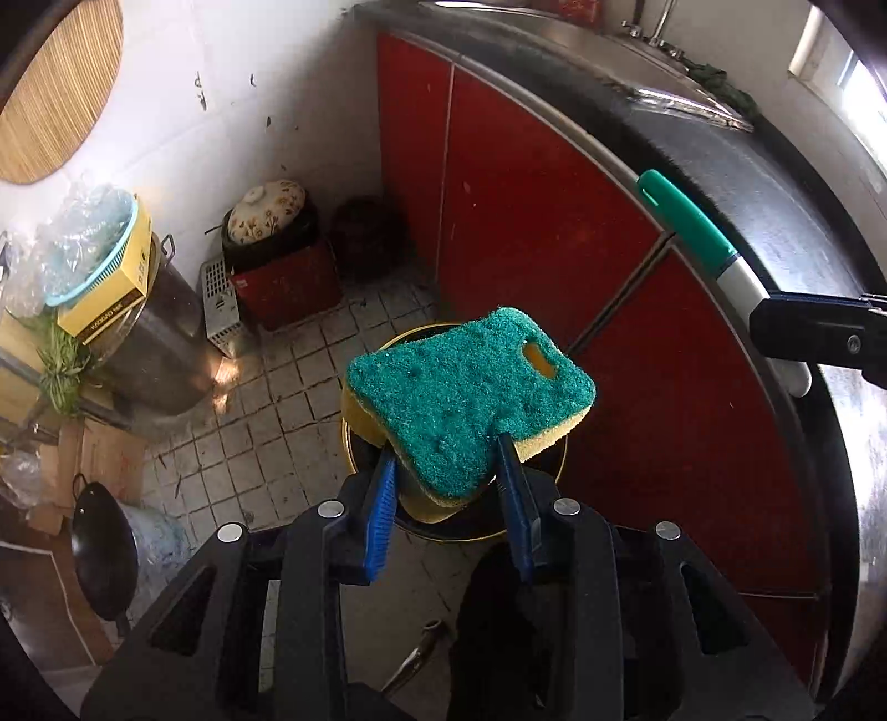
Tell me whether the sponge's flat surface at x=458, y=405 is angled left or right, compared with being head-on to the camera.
right
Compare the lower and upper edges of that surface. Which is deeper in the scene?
upper
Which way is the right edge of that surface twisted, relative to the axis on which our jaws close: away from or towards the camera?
away
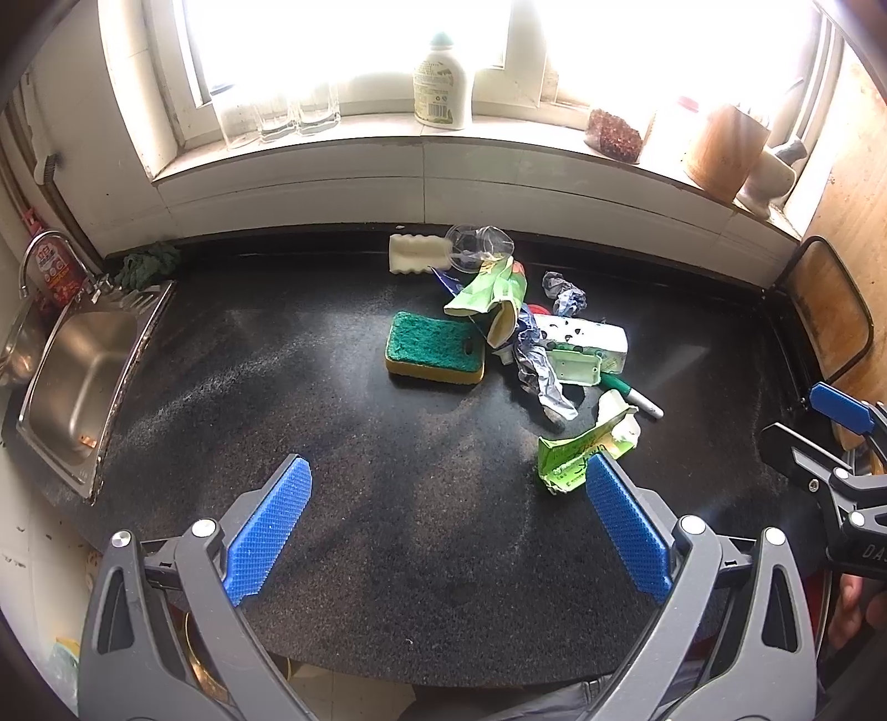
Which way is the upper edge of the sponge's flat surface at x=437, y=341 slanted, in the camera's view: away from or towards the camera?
away
